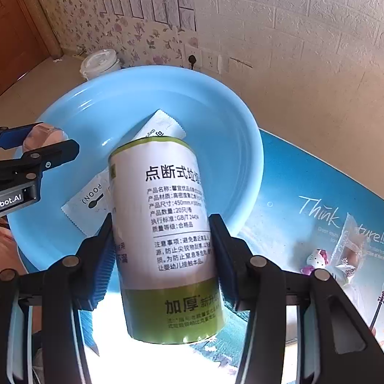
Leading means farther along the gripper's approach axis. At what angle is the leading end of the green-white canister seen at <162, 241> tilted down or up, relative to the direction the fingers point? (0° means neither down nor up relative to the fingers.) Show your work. Ends: upper <152, 136>; lower <174, 345>
Axis, lower to upper (right, down, forward): [-0.15, -0.95, 0.27]
Fingers: [-0.12, -0.39, 0.91]
Result: Up by 50 deg.
